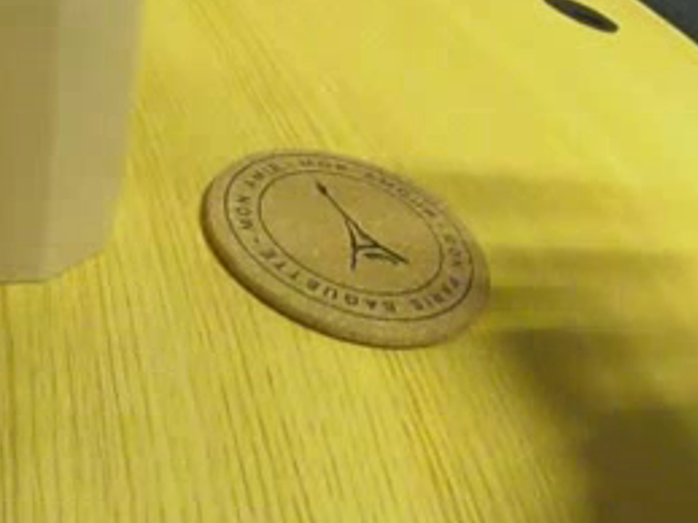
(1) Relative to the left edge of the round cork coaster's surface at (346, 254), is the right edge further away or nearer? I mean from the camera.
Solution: Further away.
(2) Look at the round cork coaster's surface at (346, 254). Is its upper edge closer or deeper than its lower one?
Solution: Deeper.
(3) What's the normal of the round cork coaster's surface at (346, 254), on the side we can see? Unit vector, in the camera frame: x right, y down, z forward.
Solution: [0.34, -0.69, -0.64]
